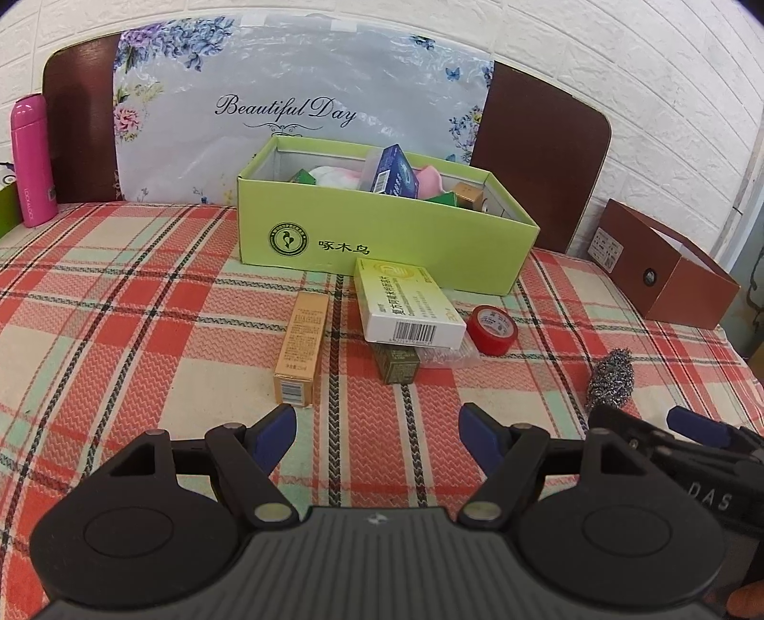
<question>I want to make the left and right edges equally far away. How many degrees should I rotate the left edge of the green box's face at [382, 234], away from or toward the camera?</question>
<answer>turn it 4 degrees away from the camera</answer>
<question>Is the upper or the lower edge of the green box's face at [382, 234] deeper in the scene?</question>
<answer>lower</answer>
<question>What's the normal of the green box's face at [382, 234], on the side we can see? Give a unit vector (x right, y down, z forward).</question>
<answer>(0.05, 0.67, -0.74)</answer>
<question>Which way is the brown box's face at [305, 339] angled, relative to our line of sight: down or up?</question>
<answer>up</answer>
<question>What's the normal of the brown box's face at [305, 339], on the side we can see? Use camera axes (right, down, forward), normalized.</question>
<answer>(0.18, -0.75, -0.64)</answer>
